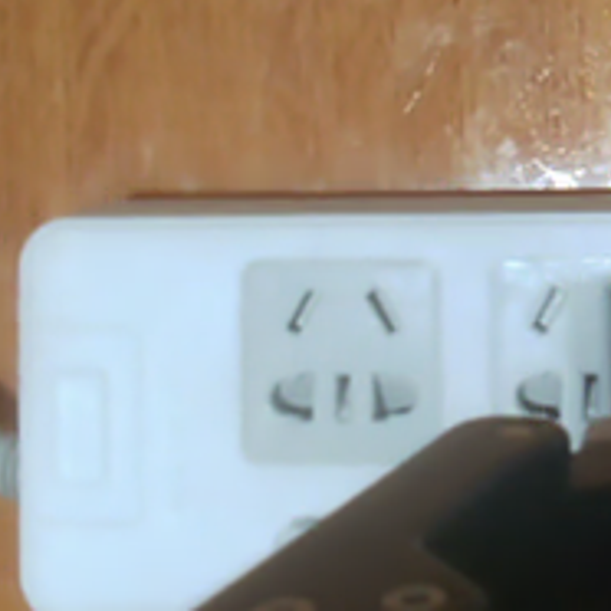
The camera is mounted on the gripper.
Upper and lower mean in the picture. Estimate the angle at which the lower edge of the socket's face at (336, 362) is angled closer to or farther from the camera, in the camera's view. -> farther by 11°
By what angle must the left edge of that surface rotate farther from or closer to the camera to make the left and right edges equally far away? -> turn it closer to the camera by 17°
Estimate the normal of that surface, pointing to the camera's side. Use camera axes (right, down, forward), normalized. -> (-0.31, 0.15, -0.94)
